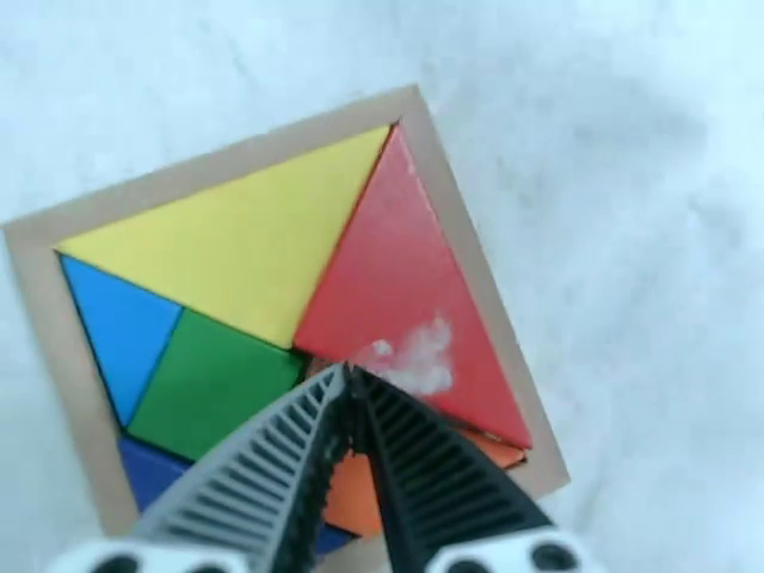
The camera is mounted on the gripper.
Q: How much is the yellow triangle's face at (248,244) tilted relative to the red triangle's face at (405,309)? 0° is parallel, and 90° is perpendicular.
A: 1 deg
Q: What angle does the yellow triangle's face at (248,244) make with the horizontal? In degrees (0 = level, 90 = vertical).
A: 1 deg
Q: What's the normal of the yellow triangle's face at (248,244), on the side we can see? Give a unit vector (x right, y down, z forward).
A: x=0.07, y=-0.07, z=-1.00
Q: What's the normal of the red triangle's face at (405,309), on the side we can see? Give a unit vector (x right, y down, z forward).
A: x=0.05, y=-0.08, z=-0.99
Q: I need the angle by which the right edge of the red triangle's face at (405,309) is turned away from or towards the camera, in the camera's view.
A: 6 deg away from the camera
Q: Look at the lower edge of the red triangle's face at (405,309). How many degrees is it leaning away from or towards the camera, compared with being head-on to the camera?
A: 2 deg towards the camera
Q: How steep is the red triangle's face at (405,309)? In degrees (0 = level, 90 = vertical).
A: 1 deg
